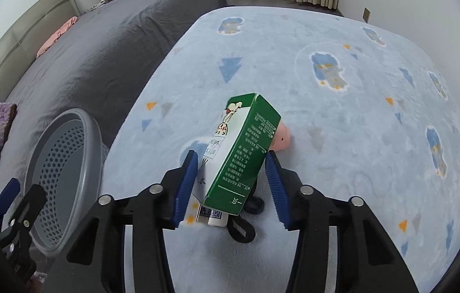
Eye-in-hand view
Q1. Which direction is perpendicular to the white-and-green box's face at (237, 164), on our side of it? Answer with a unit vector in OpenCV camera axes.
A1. x=0.48, y=0.17, z=-0.86

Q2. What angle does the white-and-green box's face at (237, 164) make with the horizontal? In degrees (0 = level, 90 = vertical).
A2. 50°

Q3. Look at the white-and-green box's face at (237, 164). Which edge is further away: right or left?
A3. Right

